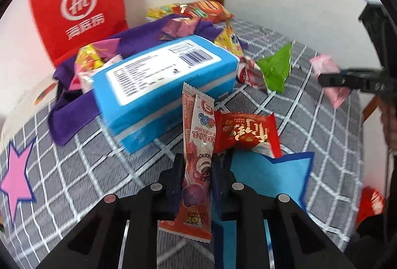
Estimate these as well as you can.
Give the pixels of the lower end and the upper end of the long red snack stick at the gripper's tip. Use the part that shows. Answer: (194, 242) and (200, 83)
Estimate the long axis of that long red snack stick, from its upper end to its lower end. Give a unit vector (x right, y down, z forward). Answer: x=-0.03, y=0.96, z=-0.28
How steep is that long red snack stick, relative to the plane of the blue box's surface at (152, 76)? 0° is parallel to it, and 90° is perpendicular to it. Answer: 12°.
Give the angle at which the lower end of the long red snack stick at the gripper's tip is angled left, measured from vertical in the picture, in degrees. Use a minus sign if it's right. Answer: 2
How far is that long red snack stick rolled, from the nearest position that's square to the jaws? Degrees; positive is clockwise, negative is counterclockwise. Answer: 2
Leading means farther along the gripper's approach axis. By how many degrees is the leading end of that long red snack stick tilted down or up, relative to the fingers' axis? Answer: 52° up.
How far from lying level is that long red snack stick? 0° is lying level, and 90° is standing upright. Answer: 15°.
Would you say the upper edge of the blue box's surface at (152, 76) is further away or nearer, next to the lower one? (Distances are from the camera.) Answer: Further away.
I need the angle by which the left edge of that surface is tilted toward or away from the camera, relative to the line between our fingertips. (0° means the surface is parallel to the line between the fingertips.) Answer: 1° toward the camera.
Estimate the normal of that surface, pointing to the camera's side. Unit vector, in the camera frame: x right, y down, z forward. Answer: x=0.05, y=-0.48, z=-0.88
